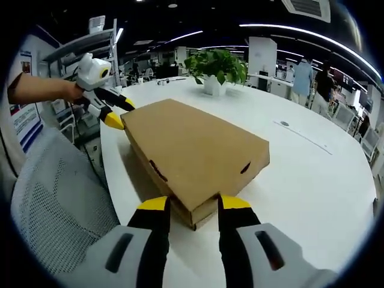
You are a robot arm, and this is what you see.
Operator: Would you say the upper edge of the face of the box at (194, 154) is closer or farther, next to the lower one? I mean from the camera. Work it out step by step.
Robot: Normal (right, down, forward): (-0.04, -0.79, -0.61)
Result: farther
